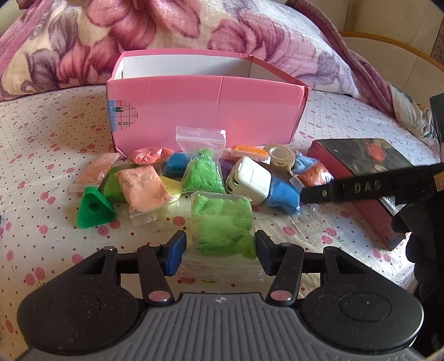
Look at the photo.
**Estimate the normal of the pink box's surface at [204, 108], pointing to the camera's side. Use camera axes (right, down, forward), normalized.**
[0.33, 0.69, -0.65]

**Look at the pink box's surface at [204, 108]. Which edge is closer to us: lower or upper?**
Upper

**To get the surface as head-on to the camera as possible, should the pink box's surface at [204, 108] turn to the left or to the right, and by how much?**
Turn it left by 17°

